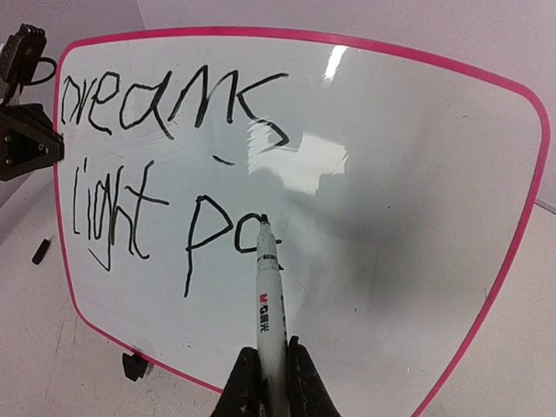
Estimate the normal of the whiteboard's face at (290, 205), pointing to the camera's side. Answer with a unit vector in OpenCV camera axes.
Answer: (-0.26, 0.27, -0.92)
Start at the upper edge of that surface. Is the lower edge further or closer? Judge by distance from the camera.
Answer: further
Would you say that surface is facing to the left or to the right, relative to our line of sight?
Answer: left
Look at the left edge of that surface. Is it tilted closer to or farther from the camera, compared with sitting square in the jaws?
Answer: farther
